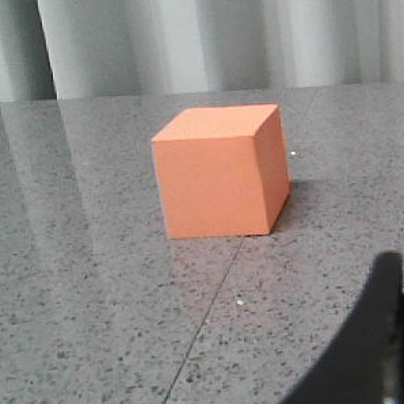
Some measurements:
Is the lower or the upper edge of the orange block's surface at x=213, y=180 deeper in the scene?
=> the lower edge
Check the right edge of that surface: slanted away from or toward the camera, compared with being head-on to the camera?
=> toward the camera
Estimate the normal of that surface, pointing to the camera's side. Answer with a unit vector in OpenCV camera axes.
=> (-0.28, 0.41, -0.87)
